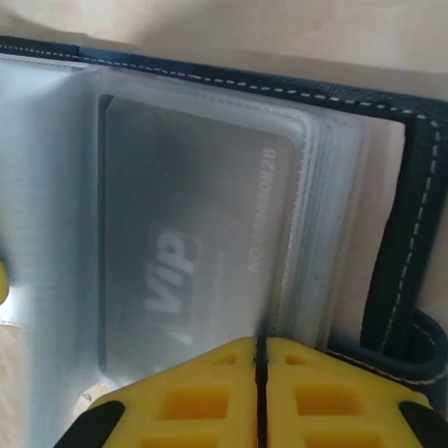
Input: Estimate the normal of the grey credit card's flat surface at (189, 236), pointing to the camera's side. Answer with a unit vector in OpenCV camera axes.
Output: x=-0.62, y=0.25, z=-0.75
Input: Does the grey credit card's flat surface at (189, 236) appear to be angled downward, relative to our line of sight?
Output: Yes.
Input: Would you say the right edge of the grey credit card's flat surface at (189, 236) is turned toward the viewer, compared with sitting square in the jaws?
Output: Yes.
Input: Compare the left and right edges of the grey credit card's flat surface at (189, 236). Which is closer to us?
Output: The right edge.
